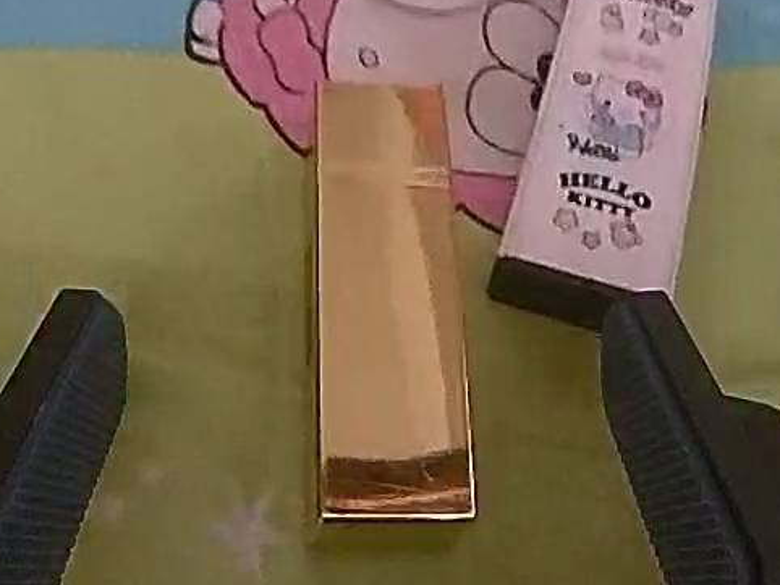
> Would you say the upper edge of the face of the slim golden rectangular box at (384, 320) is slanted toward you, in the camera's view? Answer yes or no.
no
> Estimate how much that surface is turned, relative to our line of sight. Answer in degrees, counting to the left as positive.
-5
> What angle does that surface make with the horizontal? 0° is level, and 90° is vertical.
1°
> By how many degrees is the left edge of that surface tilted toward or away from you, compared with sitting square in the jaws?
toward me by 3°
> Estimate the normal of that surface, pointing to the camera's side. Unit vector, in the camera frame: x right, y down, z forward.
[0.09, -0.41, -0.91]
